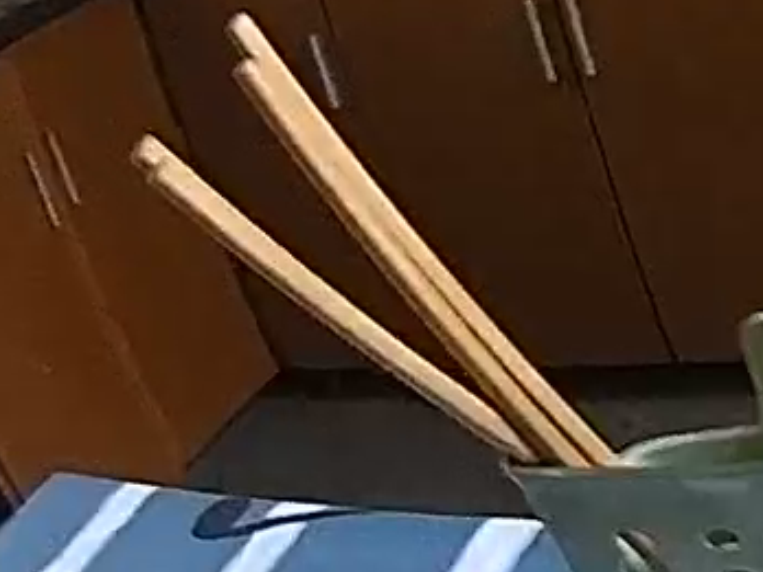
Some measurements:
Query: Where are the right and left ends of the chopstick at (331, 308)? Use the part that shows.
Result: (538, 458) and (135, 145)
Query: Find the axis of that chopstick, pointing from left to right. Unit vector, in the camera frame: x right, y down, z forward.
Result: [0.75, 0.55, 0.38]
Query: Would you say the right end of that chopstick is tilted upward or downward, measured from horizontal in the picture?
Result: Down
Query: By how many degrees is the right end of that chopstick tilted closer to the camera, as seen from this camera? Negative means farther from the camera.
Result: -22
